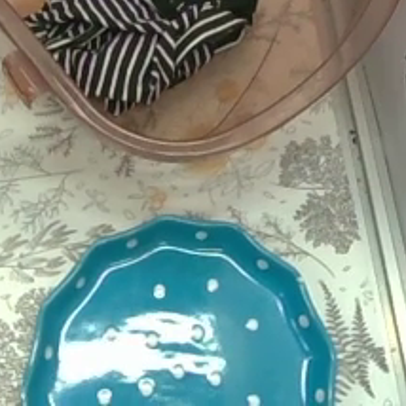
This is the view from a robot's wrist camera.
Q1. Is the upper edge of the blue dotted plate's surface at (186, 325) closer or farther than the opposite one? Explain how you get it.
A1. Normal (right, down, forward): (0.12, -0.28, -0.95)
Result: Farther

